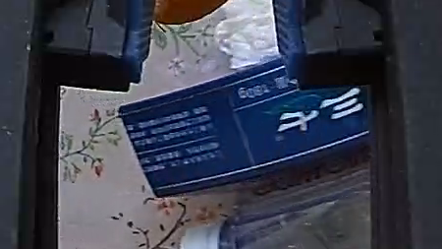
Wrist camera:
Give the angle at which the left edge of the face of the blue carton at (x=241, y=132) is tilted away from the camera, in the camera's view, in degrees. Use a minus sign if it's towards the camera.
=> 22
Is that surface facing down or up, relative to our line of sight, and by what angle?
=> Down by 8 degrees.
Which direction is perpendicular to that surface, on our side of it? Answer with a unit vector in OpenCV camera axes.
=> (-0.39, 0.12, -0.91)
